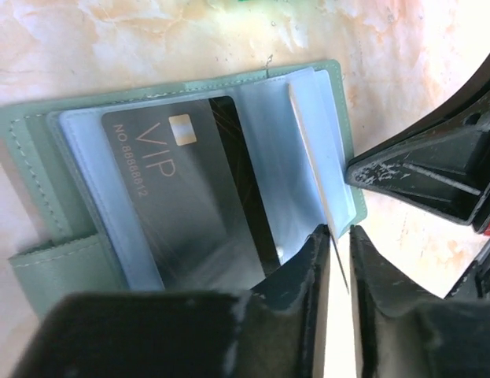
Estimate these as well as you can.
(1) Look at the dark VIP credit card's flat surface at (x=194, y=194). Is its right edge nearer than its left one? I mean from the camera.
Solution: No.
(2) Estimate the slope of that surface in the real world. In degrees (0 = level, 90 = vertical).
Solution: 3°.
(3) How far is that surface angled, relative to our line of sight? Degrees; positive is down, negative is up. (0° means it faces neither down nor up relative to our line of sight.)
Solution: -3
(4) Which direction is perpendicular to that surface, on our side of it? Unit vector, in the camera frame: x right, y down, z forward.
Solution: [0.57, -0.05, -0.82]
